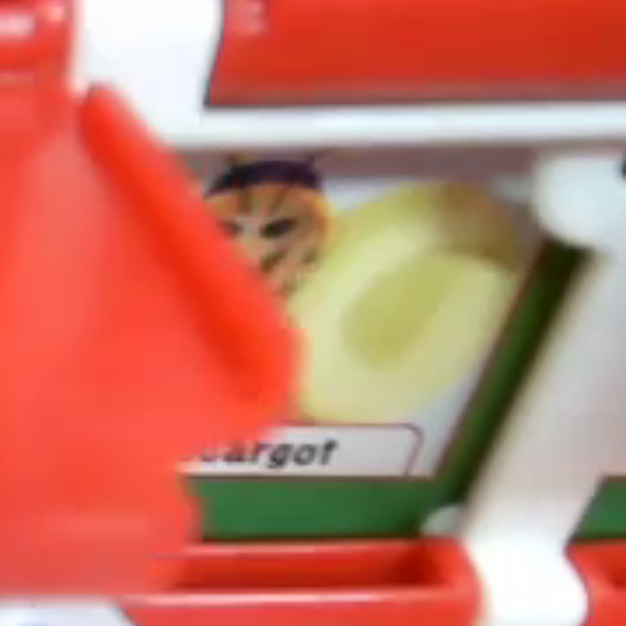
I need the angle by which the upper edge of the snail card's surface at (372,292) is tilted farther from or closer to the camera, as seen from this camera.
Closer by 37°
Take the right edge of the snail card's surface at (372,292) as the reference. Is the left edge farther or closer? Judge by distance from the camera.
Closer
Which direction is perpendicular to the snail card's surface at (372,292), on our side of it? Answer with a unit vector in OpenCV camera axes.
[0.27, 0.59, -0.76]
